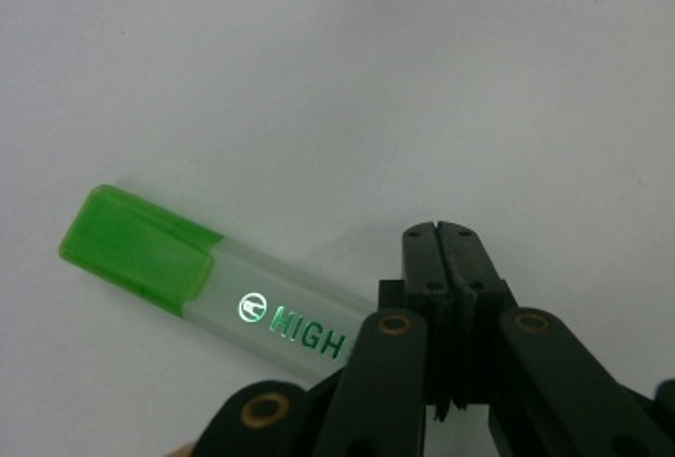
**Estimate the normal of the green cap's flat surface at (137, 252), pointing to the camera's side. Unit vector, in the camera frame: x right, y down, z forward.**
x=-0.13, y=-0.13, z=-0.98

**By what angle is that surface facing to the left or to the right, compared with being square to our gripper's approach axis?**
2° right

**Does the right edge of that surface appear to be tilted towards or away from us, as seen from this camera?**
towards

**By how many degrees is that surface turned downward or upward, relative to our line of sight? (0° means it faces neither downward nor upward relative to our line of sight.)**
5° up

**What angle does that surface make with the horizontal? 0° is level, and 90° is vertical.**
4°

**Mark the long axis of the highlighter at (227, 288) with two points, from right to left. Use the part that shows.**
(354, 348) and (73, 214)

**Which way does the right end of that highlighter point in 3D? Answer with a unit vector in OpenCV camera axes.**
x=0.89, y=0.45, z=-0.05

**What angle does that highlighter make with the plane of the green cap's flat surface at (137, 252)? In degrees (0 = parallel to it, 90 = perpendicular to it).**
7°

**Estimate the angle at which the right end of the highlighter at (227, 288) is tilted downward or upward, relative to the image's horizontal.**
26° down

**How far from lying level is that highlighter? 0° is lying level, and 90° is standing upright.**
11°

